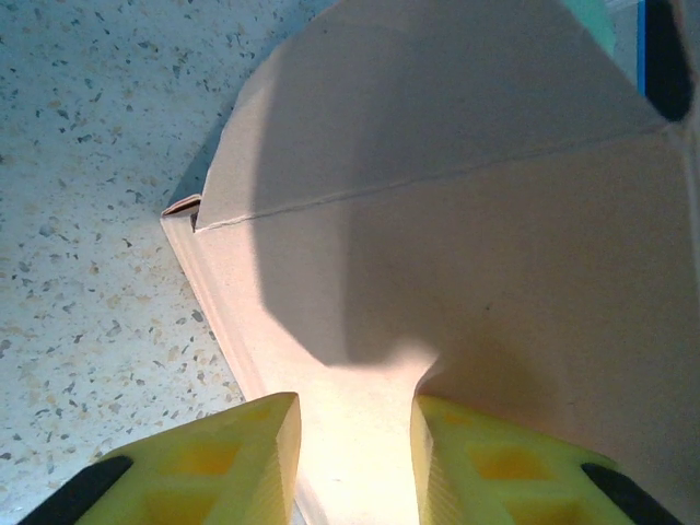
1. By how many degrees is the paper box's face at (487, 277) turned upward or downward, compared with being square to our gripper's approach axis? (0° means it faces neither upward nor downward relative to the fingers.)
1° down
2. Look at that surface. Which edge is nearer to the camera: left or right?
right
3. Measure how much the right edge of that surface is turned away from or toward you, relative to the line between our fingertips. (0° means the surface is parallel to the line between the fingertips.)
33° toward
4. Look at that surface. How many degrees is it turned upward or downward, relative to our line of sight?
26° down
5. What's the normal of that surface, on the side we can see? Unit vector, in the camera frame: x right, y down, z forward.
x=-0.56, y=0.39, z=-0.73
